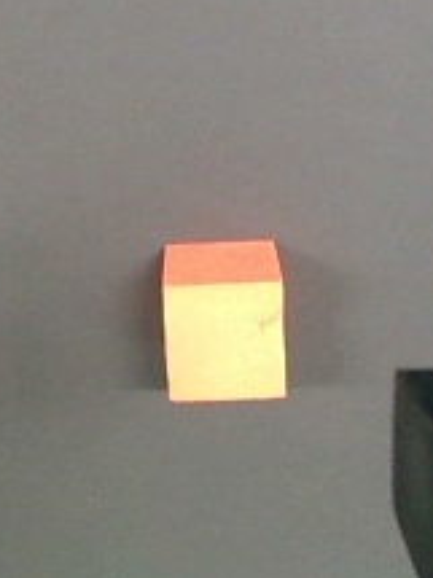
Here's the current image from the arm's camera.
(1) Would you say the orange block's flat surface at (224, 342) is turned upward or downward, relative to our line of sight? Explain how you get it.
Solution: Normal (right, down, forward): [0.05, 0.39, -0.92]
Result: Down
